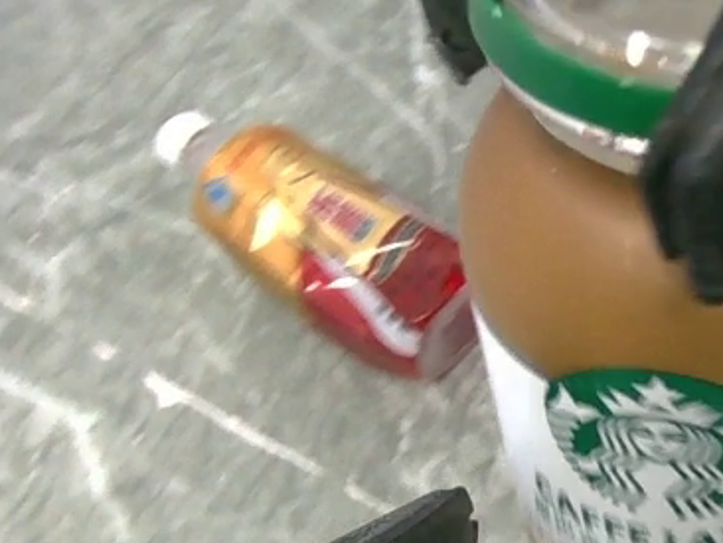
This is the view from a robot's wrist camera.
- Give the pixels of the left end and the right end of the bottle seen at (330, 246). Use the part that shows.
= (169, 118) and (467, 353)
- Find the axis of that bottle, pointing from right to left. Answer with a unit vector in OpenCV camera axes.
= (-0.68, -0.57, 0.46)
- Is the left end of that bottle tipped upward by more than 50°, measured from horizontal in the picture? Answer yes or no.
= no
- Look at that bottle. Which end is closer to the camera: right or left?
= right
